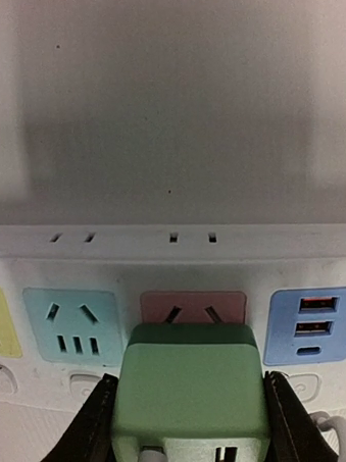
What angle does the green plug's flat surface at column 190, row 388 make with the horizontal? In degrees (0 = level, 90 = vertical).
87 degrees.
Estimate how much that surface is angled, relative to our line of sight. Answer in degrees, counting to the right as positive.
2
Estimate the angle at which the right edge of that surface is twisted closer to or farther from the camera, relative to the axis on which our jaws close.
2 degrees farther.
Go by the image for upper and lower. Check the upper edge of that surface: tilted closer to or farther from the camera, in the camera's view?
Farther.
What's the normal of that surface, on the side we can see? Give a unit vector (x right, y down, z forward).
(0.00, -0.91, -0.42)
